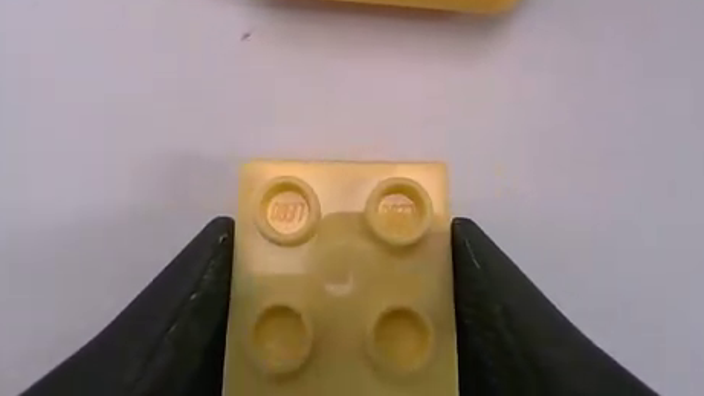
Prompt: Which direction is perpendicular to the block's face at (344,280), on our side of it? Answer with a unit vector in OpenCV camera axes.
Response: x=-0.01, y=-0.10, z=-0.99

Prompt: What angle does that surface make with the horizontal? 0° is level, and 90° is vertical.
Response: 2 degrees

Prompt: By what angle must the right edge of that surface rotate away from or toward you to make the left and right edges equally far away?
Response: Turn it 1 degree away from me

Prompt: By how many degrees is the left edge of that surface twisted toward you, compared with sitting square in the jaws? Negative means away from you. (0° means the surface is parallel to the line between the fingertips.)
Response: -2

